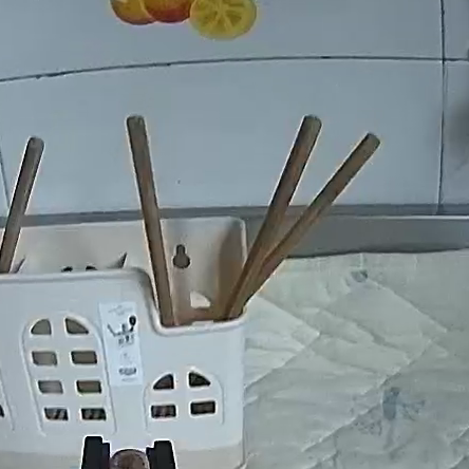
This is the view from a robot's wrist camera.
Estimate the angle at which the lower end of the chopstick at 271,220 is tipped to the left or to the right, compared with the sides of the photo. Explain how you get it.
Ends: lower 223,322; upper 317,117
Result: To the left by 25 deg
